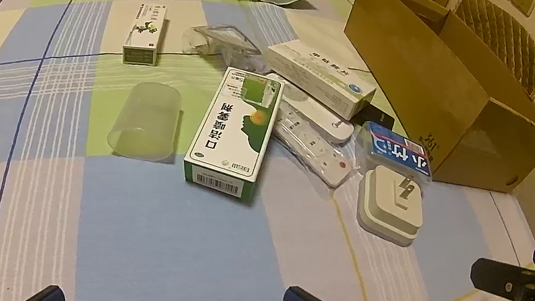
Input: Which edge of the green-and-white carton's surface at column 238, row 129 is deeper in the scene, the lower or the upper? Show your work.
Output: Normal (right, down, forward): [0.17, -0.57, -0.81]
Result: The upper edge.
